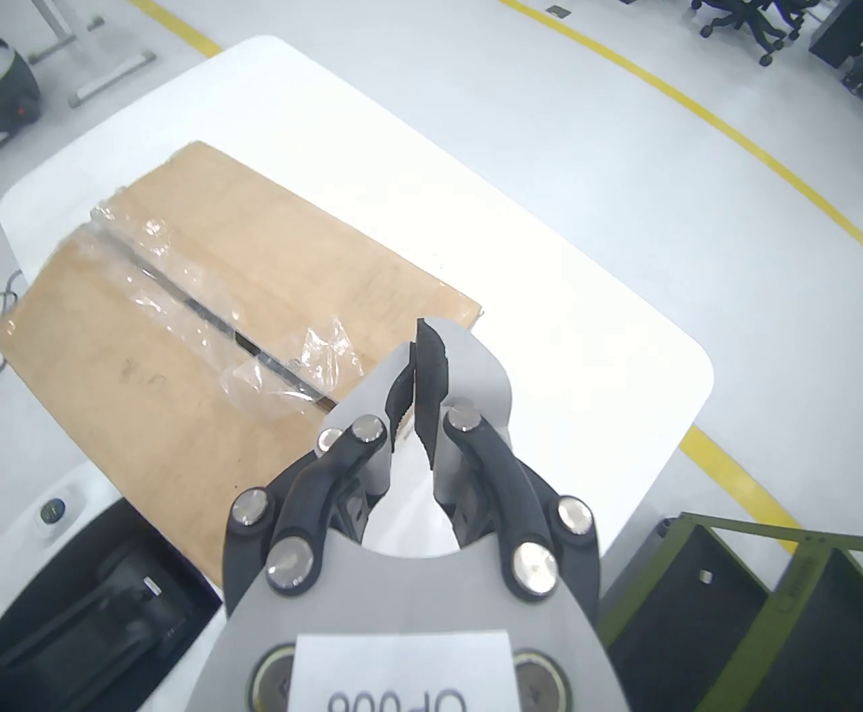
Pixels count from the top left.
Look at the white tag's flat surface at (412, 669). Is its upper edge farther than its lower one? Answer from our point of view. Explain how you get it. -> Normal (right, down, forward): [0.03, -0.80, -0.60]
Result: Yep
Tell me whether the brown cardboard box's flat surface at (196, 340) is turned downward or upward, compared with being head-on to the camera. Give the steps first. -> Normal (right, down, forward): [0.05, -0.30, -0.95]
Result: Up
